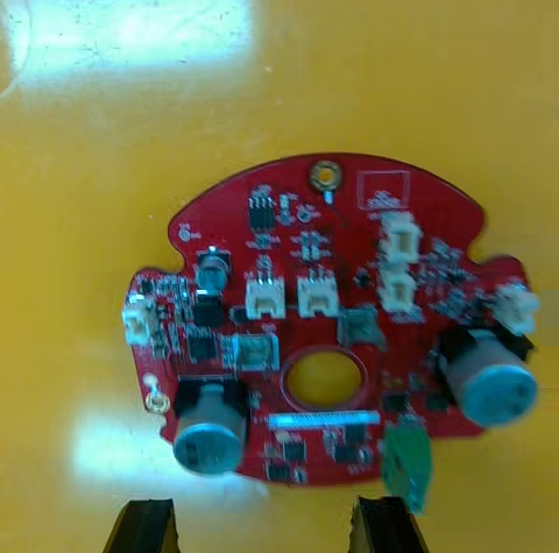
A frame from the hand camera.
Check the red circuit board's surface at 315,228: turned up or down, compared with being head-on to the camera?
down
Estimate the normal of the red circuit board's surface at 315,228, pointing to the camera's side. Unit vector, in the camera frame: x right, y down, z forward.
(0.02, 0.42, -0.91)
